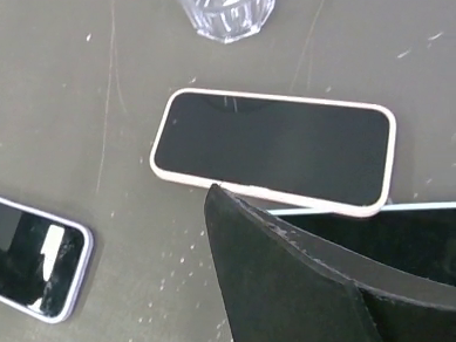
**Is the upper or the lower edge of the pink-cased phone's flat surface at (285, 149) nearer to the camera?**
Lower.

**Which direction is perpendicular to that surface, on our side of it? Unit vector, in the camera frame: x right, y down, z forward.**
[-0.14, -0.36, -0.92]

